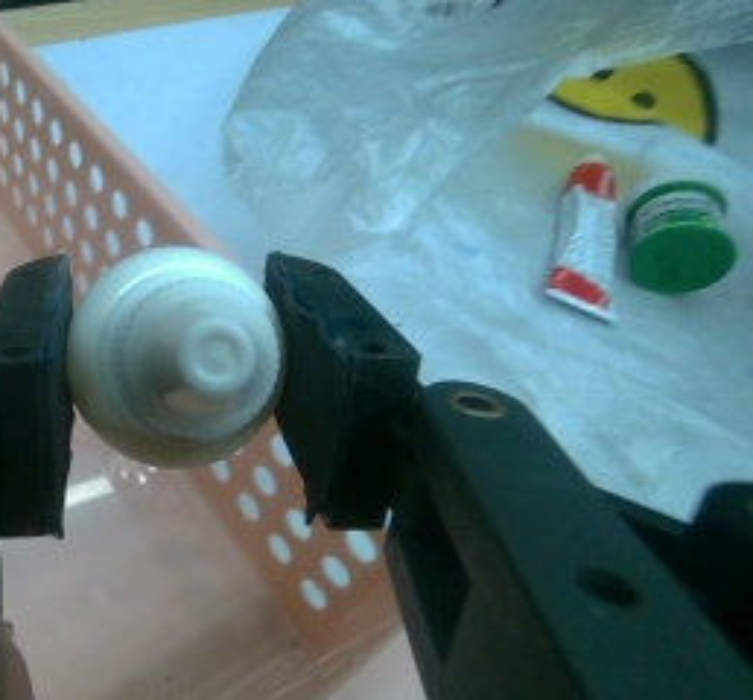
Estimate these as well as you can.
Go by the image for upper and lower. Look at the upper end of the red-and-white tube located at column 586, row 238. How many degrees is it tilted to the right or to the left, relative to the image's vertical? 6° right
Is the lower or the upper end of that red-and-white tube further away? upper
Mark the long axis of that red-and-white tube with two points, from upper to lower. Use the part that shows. column 594, row 155 and column 578, row 318
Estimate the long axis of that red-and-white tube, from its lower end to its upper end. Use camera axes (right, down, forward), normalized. x=0.23, y=-0.70, z=0.67
